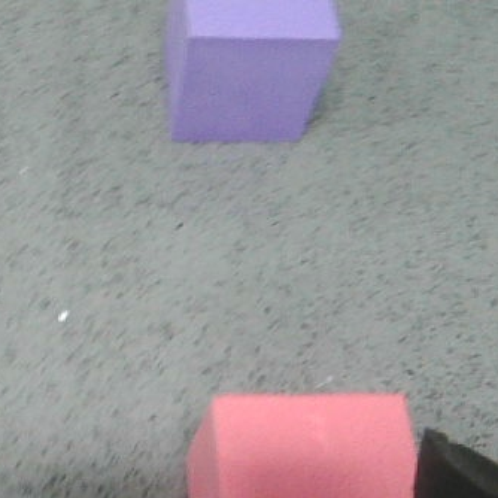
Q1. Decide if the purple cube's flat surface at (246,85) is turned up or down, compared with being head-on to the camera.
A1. Down

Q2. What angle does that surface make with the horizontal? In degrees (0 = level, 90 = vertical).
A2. 90°

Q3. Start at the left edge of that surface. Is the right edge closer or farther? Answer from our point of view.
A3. Farther

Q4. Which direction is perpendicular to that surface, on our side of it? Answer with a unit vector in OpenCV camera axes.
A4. (0.12, 0.84, -0.52)

